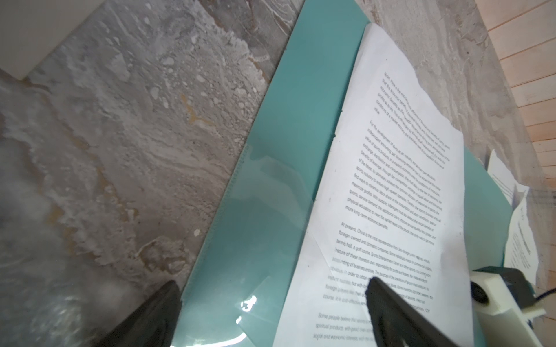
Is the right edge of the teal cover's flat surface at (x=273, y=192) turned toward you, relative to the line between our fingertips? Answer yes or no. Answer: No.
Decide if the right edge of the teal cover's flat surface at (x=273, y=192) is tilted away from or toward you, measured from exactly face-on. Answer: Away from me.
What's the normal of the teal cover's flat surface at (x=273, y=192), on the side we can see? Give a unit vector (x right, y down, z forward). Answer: x=0.48, y=-0.03, z=-0.88
